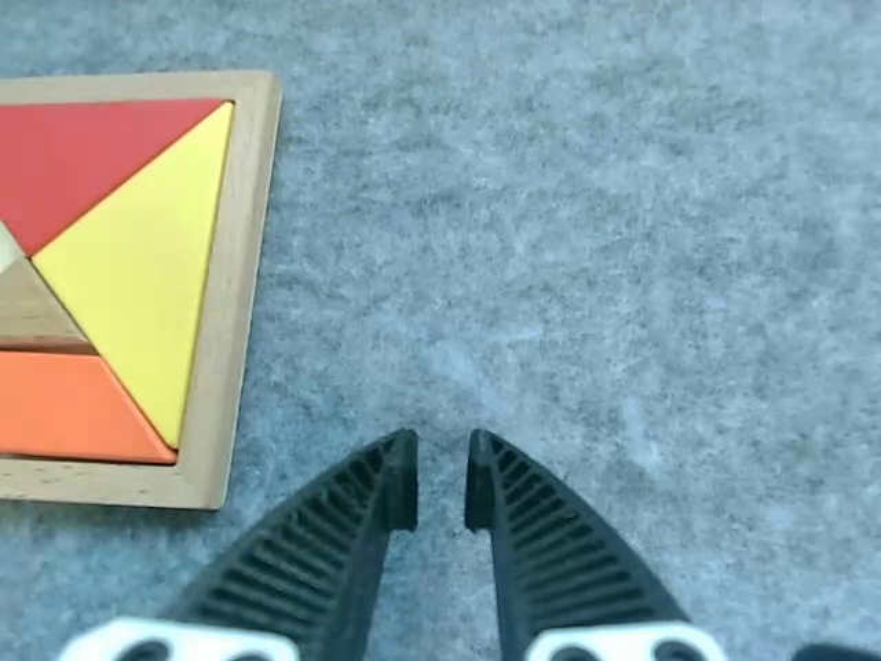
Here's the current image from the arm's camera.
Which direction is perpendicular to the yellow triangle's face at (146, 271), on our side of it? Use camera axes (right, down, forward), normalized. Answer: x=-0.10, y=-0.29, z=-0.95
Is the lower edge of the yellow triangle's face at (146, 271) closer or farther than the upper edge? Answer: Closer.
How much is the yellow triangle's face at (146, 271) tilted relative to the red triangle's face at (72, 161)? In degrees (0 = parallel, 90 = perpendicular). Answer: 1 deg.
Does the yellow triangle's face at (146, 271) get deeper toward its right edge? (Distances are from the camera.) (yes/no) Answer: No.
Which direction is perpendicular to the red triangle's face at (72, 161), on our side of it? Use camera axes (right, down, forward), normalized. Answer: x=-0.12, y=-0.30, z=-0.95
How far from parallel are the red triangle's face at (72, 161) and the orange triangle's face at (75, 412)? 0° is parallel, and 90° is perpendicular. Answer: 2 deg.
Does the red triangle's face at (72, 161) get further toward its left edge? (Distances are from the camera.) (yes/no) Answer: Yes.
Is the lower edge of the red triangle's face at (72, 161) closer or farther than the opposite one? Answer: Closer.
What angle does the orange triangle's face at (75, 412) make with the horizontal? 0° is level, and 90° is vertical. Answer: 1 deg.
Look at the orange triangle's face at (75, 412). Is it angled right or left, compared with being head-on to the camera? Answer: Left.
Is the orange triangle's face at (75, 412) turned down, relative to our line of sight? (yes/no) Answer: No.
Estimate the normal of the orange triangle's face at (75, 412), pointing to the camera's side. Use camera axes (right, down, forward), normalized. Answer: x=-0.11, y=-0.27, z=-0.96
